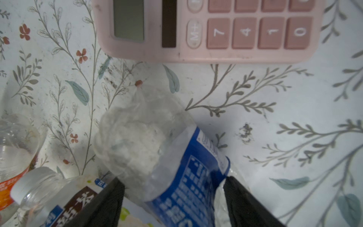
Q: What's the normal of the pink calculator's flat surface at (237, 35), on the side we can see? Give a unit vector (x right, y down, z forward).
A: x=-0.04, y=0.19, z=-0.98
